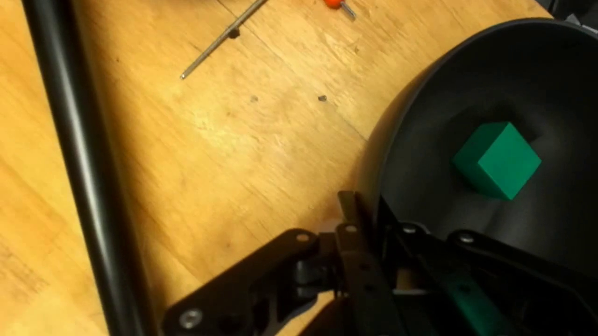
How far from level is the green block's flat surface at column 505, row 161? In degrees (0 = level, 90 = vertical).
7°.
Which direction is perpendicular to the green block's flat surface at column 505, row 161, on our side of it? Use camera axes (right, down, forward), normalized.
(0.05, 0.08, -1.00)
